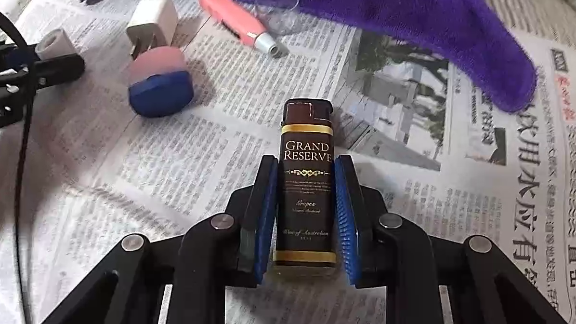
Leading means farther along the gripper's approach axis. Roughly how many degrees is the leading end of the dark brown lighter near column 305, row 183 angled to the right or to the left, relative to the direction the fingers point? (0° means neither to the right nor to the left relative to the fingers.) 1 degree to the right
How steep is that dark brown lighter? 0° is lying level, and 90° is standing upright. 2 degrees
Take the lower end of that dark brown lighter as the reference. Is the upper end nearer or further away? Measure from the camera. further away
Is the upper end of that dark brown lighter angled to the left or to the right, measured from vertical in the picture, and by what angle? 1 degree to the right
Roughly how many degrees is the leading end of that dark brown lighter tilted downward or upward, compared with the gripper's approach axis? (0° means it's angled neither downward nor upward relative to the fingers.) 35 degrees upward
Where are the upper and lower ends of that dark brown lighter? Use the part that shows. column 306, row 98 and column 304, row 268
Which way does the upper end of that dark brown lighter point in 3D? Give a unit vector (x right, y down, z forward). [0.04, -0.90, 0.44]
